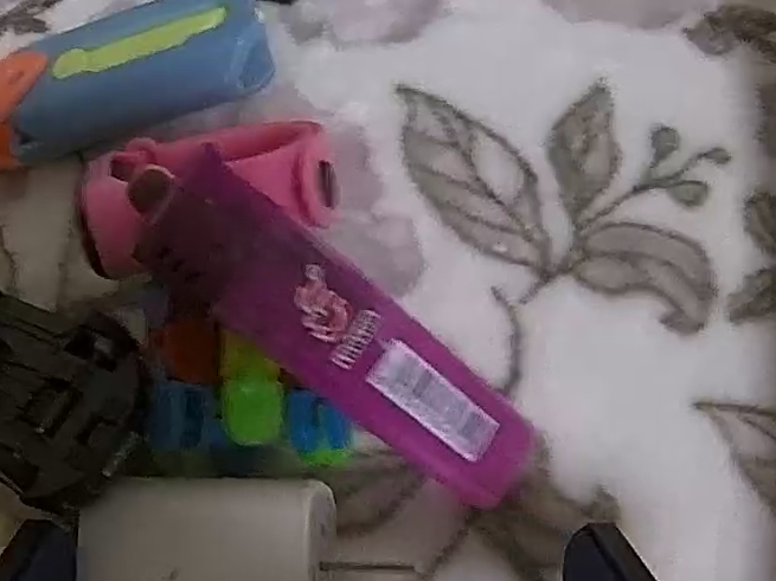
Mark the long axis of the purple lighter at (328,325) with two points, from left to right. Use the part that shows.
(139,173) and (517,479)
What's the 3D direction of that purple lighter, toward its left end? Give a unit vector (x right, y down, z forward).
(-0.69, -0.60, -0.41)
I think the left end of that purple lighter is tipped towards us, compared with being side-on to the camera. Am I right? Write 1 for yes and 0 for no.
1
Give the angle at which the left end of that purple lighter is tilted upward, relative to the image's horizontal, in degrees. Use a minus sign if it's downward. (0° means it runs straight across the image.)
39
